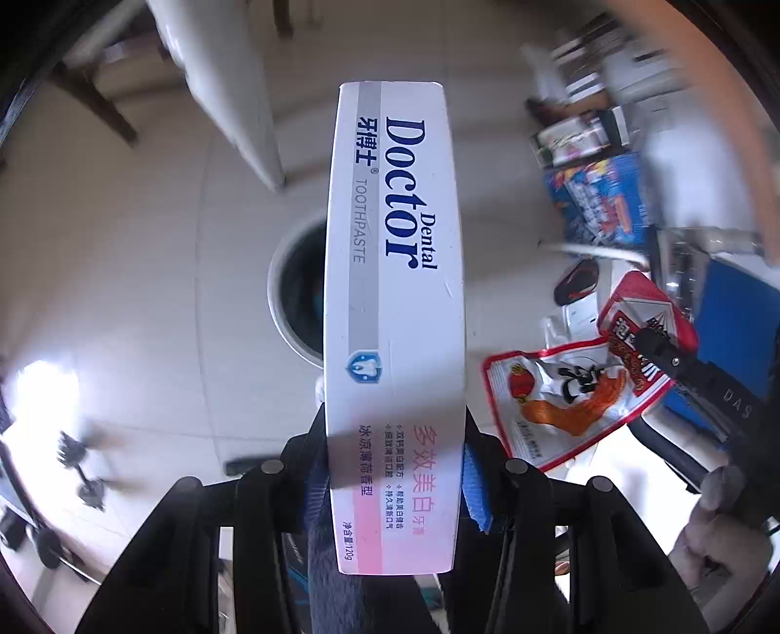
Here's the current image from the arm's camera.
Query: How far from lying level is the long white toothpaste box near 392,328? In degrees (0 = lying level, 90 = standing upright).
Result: 13 degrees
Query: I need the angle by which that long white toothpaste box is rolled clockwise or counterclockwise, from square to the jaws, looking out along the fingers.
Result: 0 degrees
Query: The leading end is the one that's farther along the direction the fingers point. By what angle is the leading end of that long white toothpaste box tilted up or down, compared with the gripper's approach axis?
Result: Up by 73 degrees
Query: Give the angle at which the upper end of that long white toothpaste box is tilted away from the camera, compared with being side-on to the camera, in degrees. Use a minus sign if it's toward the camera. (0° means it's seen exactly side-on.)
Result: 6
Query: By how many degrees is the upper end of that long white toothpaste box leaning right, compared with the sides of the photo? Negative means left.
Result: 0
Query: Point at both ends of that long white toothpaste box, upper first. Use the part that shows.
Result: 393,80 and 391,576
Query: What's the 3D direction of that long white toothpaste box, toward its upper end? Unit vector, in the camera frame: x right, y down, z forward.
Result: x=0.00, y=-1.00, z=0.09
